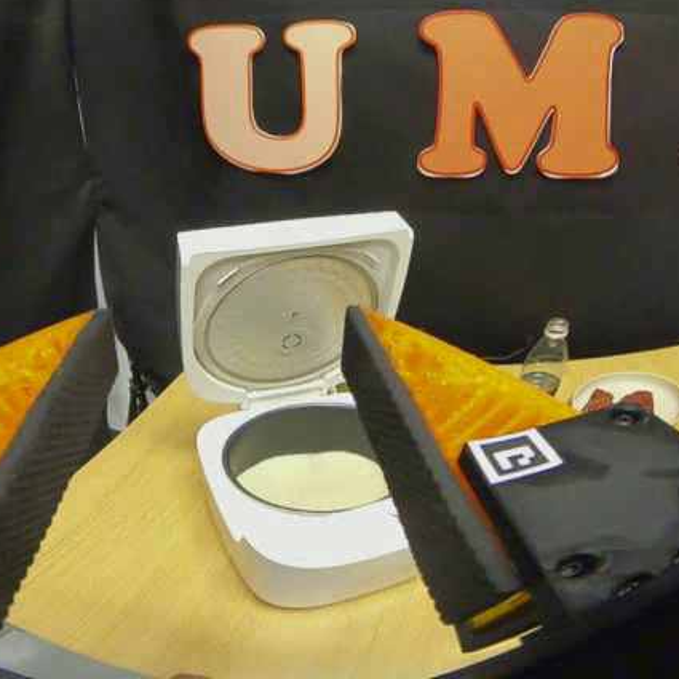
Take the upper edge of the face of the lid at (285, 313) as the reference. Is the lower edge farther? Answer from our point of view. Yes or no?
yes
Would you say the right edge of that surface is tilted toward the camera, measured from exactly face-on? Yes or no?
no
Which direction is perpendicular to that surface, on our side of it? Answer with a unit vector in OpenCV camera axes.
x=0.43, y=0.62, z=-0.66
